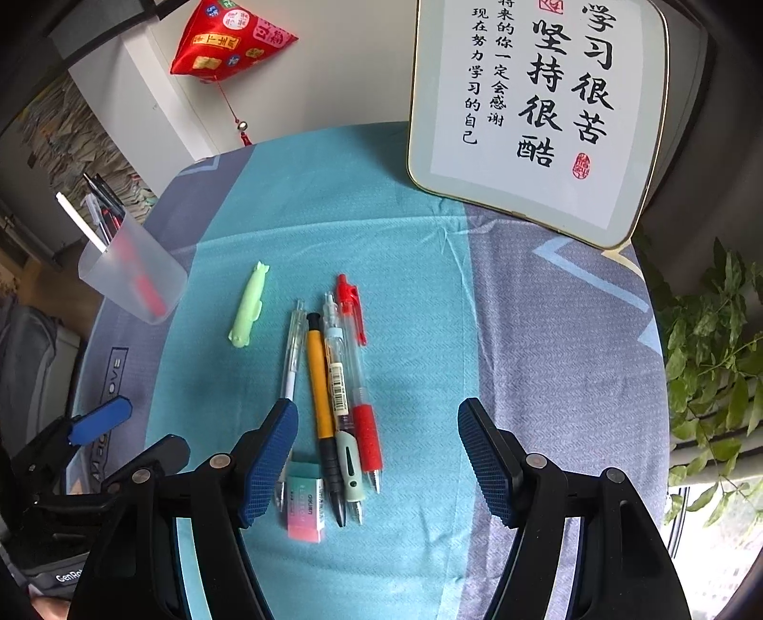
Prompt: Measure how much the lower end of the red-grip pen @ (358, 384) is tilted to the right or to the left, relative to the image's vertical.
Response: 8° to the right

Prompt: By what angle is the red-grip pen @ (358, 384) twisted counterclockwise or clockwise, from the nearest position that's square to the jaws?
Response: 12° counterclockwise

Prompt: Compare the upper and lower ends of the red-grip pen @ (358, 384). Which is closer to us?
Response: the lower end

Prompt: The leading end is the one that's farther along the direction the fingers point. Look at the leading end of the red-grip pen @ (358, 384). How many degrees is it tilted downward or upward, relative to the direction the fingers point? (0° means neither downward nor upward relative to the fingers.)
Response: 49° upward

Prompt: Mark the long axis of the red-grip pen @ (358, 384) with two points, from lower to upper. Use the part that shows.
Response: (375, 493) and (344, 273)

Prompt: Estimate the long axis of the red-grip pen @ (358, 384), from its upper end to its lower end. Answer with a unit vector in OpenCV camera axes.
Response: (0.16, 0.86, -0.48)

